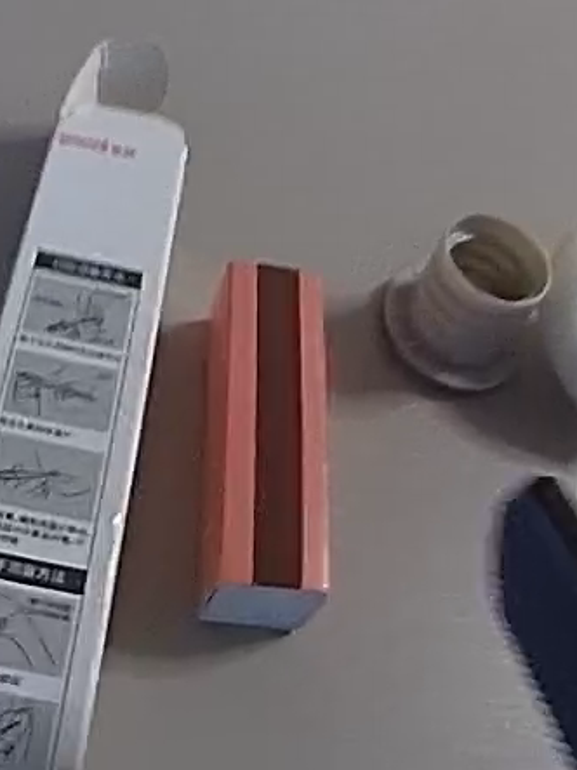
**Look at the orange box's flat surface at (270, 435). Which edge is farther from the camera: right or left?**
right

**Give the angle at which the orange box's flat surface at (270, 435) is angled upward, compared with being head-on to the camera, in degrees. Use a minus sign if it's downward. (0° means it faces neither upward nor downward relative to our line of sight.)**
30

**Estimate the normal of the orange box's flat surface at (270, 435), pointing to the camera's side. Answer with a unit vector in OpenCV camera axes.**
x=0.18, y=-0.53, z=-0.83

